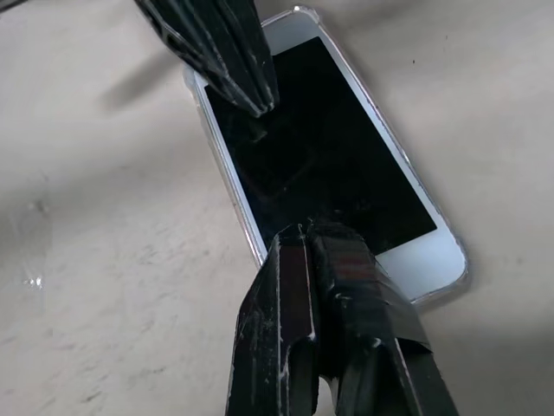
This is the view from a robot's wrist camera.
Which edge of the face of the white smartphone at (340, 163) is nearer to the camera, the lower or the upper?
The lower edge
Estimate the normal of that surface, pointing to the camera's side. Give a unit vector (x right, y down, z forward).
(-0.18, -0.30, -0.94)
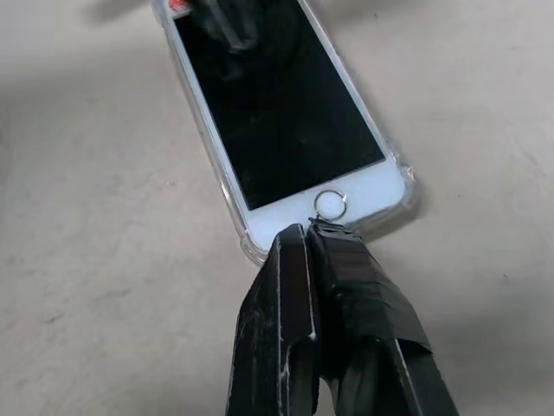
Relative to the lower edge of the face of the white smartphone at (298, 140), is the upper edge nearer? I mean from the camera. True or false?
False
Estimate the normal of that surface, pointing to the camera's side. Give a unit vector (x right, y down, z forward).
(-0.05, -0.29, -0.96)
